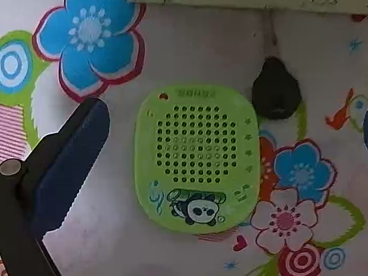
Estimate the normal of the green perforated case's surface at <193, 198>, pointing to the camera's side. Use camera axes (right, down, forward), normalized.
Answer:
[-0.08, -0.07, -0.99]
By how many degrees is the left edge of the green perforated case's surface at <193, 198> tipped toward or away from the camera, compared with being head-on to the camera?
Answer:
Away by 3°
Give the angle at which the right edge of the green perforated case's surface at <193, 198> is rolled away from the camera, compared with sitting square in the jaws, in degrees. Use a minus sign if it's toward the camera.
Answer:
3
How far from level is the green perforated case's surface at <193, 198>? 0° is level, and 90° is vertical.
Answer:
1°
